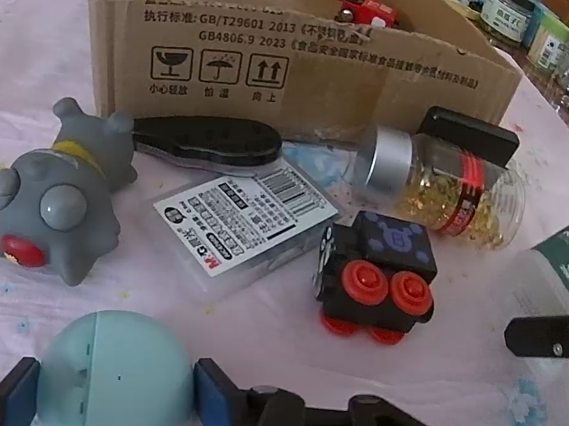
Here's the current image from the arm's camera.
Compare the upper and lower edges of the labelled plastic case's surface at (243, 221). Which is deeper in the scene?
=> The upper edge
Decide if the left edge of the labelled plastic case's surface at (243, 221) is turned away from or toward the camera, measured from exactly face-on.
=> Toward the camera
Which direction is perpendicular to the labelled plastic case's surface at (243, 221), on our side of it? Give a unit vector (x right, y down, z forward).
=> [0.26, -0.68, -0.69]
